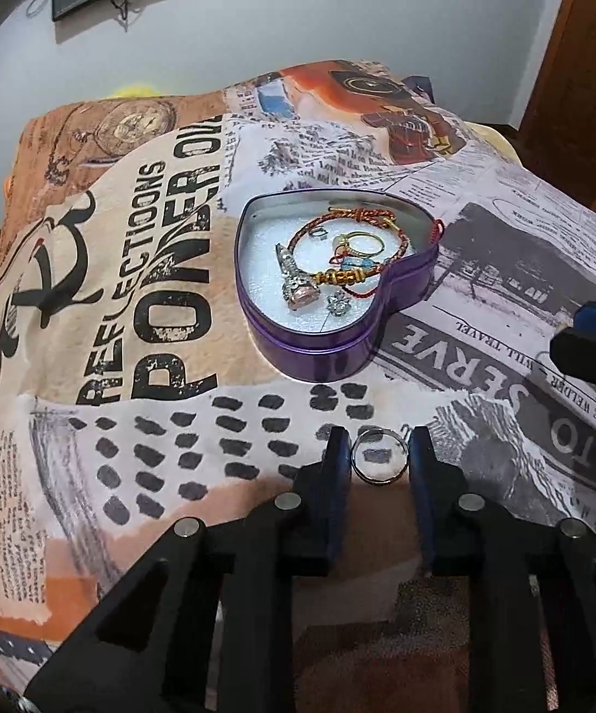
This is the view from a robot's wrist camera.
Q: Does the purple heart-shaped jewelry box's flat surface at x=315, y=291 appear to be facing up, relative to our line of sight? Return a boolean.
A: True
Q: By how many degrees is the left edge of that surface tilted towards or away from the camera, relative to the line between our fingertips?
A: Towards by 4 degrees.
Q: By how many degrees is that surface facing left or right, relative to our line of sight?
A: Left by 6 degrees.
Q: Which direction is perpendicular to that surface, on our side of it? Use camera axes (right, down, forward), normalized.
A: (-0.12, -0.58, -0.80)
